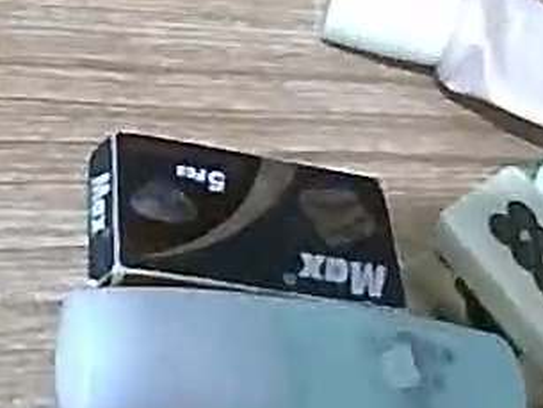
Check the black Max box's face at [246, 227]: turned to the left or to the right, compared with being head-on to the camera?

right

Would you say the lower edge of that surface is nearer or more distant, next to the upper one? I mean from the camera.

nearer

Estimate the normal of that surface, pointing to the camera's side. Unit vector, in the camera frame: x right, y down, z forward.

[0.36, -0.62, -0.70]

